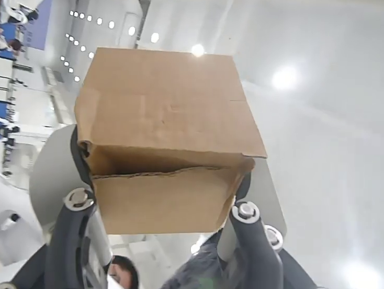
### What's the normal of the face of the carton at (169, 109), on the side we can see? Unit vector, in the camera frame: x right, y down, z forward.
[0.16, -0.62, -0.77]

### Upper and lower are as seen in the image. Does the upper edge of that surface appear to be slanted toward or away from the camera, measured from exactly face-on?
Away

